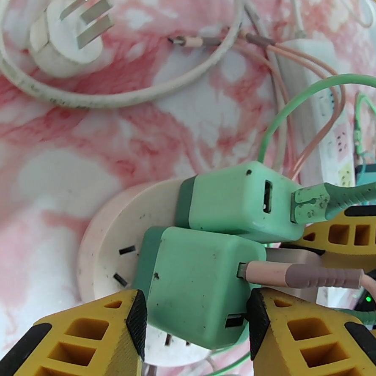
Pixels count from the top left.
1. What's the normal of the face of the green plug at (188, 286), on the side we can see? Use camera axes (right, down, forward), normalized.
x=-0.64, y=-0.30, z=-0.70
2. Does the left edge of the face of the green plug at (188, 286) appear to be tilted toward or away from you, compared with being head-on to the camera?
Away from me.
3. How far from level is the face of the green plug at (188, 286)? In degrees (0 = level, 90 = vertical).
82°.
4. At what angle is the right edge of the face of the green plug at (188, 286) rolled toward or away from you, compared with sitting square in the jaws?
Toward me by 41°.
